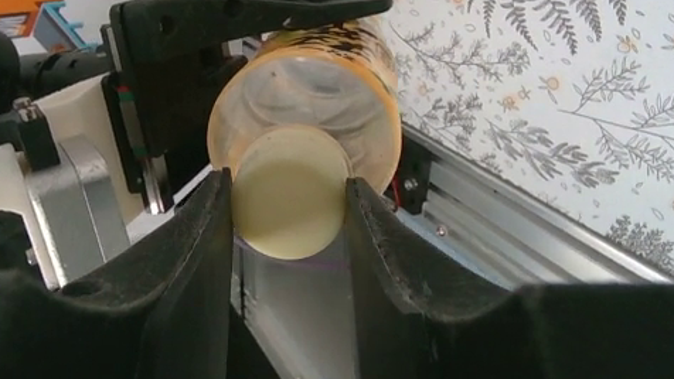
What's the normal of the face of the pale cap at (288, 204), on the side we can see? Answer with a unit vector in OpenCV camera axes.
[0.11, 0.34, -0.94]
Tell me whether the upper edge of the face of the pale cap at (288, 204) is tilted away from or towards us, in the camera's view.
towards us
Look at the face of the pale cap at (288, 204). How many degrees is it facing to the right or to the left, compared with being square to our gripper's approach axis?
to the right by 3°
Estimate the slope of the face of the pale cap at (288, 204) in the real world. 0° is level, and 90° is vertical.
63°
